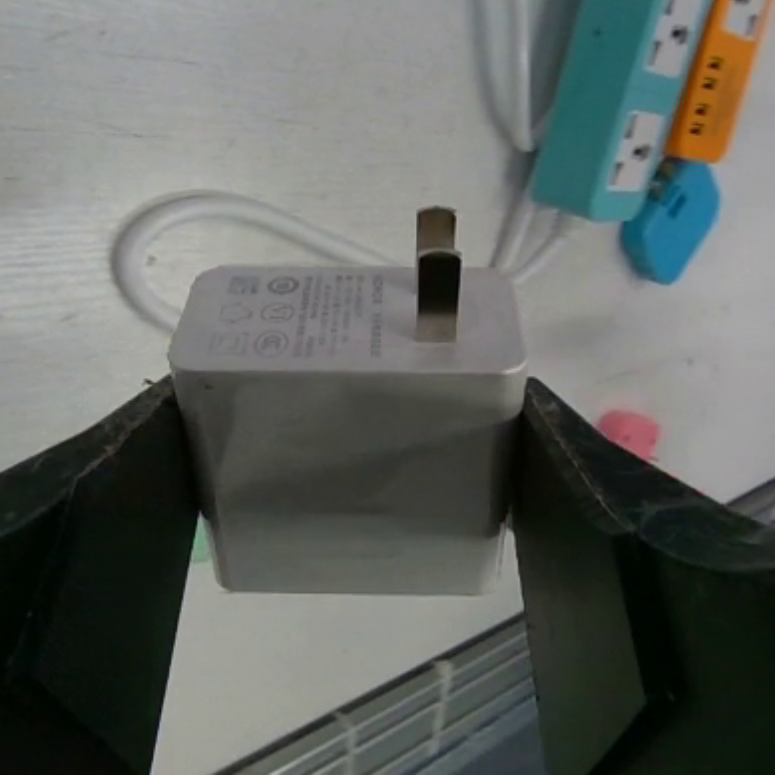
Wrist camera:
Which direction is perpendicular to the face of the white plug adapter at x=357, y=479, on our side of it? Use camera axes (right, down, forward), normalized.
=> [-0.01, 0.66, -0.76]
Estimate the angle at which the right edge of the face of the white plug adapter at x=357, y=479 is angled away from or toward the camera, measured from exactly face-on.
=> 3 degrees toward the camera.
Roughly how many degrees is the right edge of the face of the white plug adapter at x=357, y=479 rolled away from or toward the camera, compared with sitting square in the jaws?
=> 0 degrees.
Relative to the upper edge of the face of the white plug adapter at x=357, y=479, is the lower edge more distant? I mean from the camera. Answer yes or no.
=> Yes.
